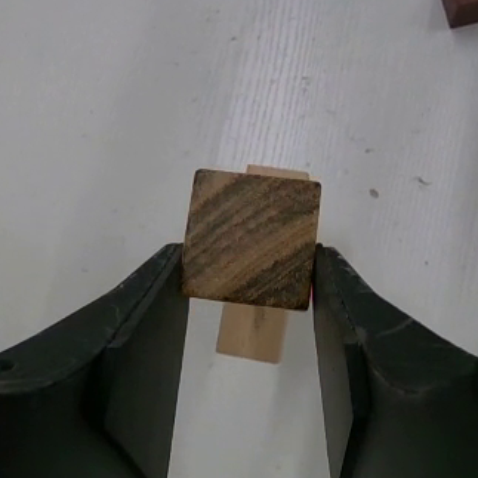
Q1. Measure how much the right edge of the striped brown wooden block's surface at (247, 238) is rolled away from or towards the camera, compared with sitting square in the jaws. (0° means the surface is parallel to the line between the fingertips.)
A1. towards the camera by 3°

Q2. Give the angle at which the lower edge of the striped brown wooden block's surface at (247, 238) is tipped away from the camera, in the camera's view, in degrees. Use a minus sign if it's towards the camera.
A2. -6

